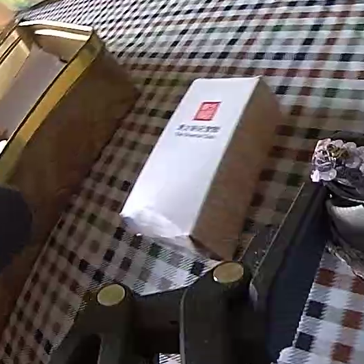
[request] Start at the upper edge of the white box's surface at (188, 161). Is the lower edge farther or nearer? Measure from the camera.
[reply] Nearer.
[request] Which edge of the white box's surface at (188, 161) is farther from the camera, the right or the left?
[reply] Left.
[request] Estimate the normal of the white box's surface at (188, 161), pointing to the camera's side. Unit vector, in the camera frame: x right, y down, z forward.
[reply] [-0.51, -0.53, -0.67]
